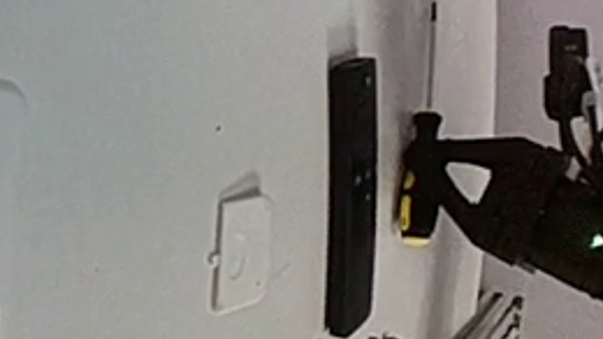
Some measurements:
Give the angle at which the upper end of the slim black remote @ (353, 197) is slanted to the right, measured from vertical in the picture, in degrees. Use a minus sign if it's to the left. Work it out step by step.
Ends: upper (354, 57); lower (345, 337)
Result: 2
